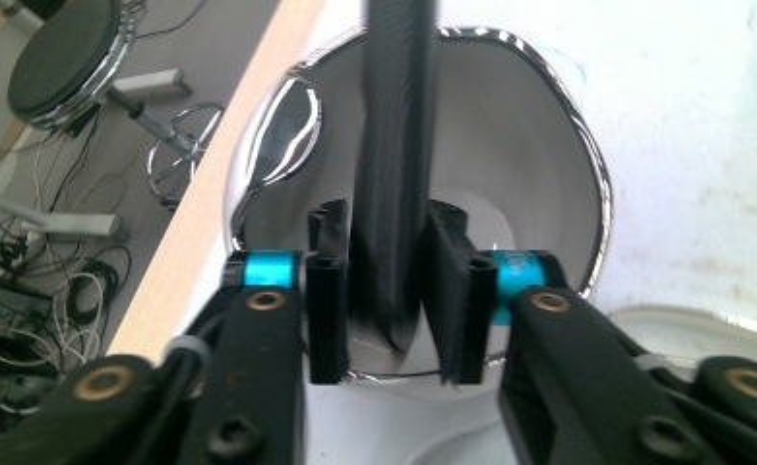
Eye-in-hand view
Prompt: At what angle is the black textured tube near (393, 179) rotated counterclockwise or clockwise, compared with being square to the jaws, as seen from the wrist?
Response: clockwise by 5 deg

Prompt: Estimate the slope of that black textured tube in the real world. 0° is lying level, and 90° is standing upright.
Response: 26 deg

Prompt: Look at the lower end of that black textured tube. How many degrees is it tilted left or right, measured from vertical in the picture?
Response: left by 6 deg

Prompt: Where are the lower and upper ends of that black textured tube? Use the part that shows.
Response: (376, 342) and (412, 0)

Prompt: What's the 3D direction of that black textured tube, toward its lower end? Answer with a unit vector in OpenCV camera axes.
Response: (-0.10, 0.99, 0.10)

